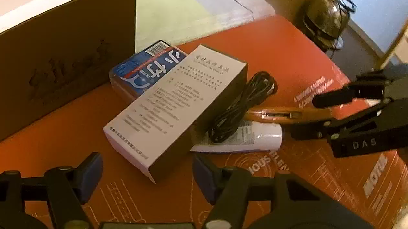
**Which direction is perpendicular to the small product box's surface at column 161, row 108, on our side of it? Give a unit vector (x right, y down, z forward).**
[-0.03, -0.60, -0.80]

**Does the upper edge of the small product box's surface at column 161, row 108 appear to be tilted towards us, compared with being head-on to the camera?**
No.

